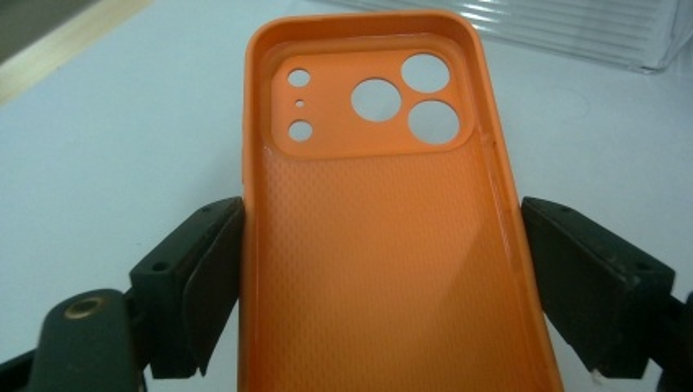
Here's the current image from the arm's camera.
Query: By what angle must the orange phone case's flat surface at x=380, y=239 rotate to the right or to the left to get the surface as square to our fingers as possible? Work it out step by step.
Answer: Normal (right, down, forward): [0.00, -0.32, -0.95]
Fingers: [0.00, -0.32, 0.95]
Result: 0 deg.
